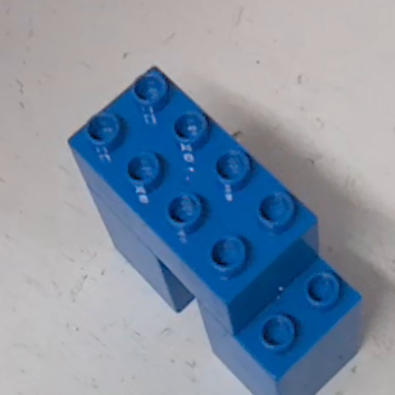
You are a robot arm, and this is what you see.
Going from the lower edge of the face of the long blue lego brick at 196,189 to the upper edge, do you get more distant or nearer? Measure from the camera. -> More distant
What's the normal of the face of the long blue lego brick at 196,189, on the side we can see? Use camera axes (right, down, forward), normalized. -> x=-0.19, y=-0.47, z=-0.86
